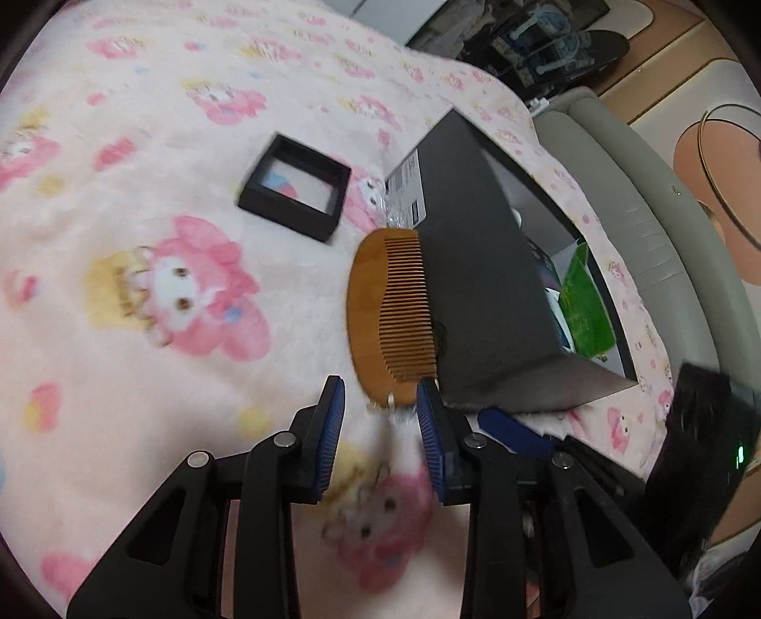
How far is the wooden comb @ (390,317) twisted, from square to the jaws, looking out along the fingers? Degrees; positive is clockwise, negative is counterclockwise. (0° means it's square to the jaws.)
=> 0
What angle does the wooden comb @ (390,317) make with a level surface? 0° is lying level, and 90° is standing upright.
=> 3 degrees
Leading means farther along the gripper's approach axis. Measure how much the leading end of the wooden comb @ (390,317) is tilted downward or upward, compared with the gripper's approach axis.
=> 50 degrees up
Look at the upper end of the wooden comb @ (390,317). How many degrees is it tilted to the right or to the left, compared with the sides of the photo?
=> 1 degree left
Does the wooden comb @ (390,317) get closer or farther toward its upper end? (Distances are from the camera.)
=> farther
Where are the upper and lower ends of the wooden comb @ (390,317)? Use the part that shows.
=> (388,228) and (391,406)
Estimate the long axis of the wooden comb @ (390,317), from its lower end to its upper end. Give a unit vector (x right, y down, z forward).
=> (0.00, -0.91, 0.43)
